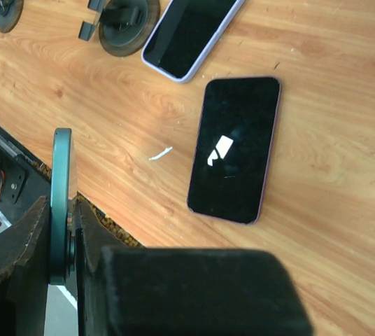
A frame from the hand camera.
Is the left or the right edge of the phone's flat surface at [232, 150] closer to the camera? right
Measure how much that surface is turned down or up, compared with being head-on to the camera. 6° up
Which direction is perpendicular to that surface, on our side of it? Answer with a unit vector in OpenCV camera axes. (-0.37, -0.06, -0.93)
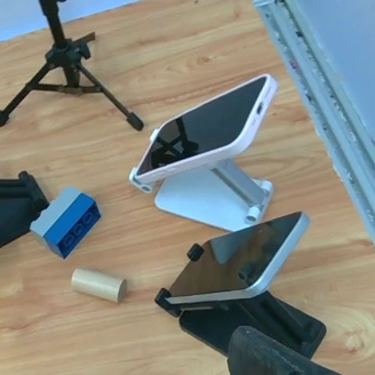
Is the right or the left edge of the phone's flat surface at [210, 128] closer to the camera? right
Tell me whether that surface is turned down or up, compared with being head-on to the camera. up
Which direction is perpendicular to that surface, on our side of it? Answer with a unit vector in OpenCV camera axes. (-0.72, -0.53, -0.45)
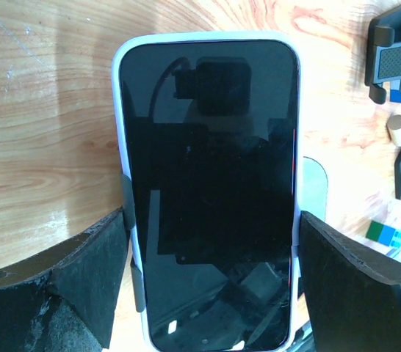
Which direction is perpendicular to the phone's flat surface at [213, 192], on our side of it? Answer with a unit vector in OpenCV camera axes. (-0.02, 0.25, -0.97)
